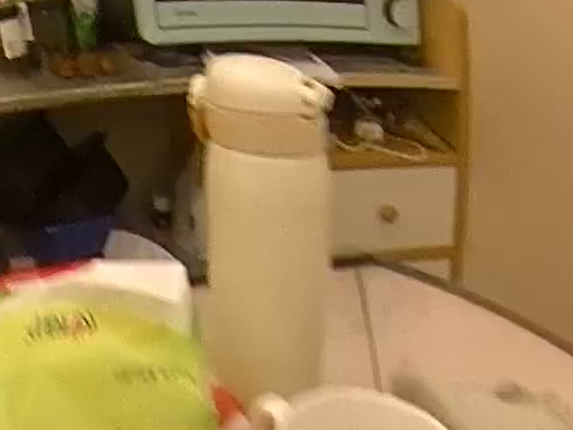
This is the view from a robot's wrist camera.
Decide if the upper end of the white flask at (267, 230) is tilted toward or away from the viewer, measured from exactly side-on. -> toward
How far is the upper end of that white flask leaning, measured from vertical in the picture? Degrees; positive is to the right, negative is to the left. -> 0
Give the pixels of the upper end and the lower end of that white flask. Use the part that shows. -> (260, 56) and (258, 406)
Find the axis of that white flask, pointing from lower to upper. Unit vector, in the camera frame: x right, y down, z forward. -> x=0.07, y=-0.96, z=-0.28
